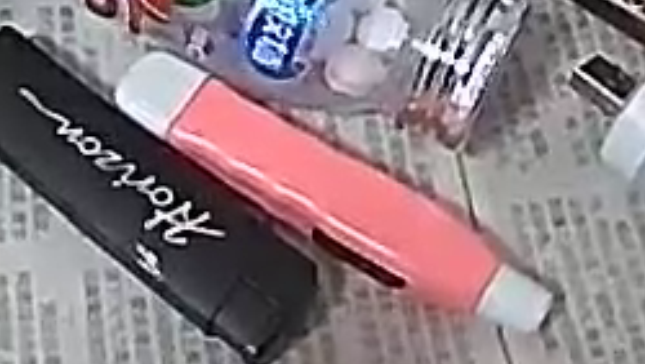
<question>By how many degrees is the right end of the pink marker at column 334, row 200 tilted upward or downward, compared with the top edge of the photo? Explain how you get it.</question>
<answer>Ends: right column 547, row 324; left column 123, row 71
Result: Down by 31°.</answer>
